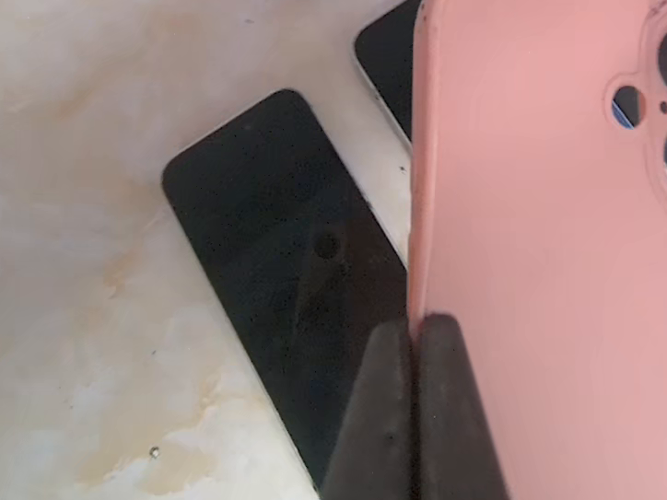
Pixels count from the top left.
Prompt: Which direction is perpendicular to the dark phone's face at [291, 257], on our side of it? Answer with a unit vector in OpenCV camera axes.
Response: x=0.03, y=-0.02, z=-1.00

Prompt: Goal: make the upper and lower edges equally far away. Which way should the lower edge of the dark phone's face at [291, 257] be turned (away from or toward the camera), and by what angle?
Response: Turn it 1° away from the camera

